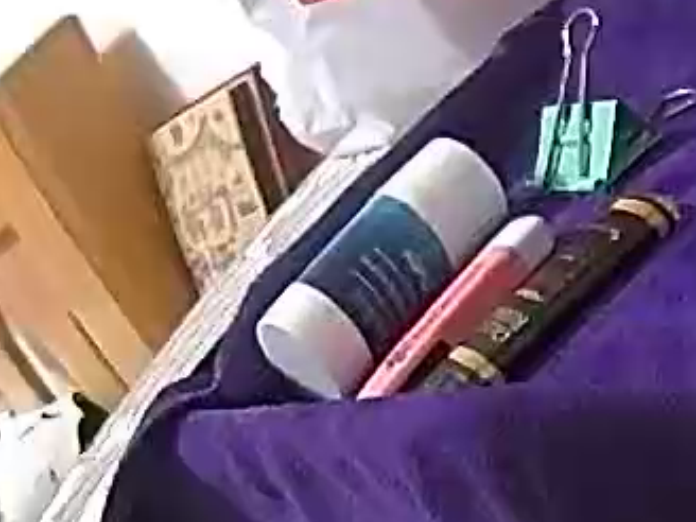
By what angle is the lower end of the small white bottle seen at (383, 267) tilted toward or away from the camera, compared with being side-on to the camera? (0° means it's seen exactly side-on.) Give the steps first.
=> Ends: lower (287, 381); upper (485, 160)
Axis, upper to lower (right, down, forward): x=-0.66, y=0.66, z=-0.36
Result: 22° toward the camera
